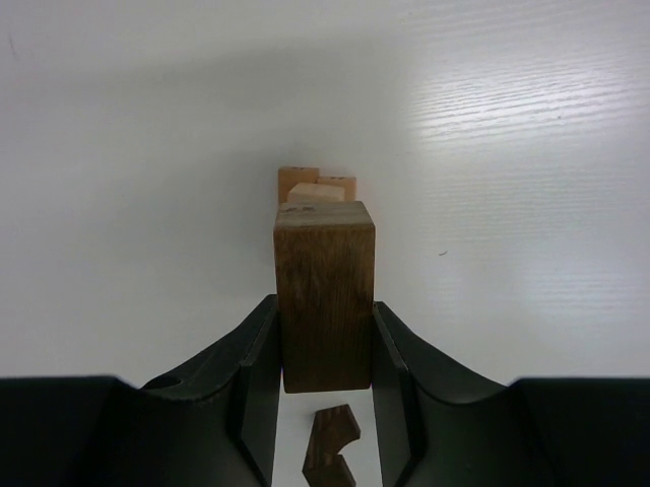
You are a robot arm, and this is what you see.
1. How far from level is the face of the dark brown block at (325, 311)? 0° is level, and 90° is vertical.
10 degrees
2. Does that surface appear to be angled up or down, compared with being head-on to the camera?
down
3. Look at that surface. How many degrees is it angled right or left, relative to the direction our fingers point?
1 degree right
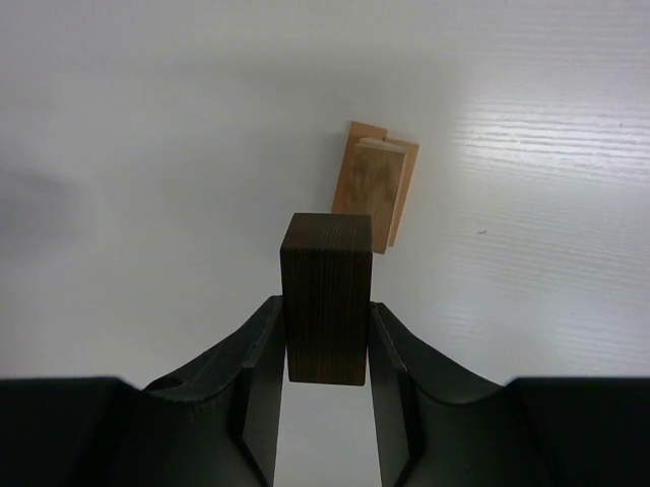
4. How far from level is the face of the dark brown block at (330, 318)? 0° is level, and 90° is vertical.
13 degrees
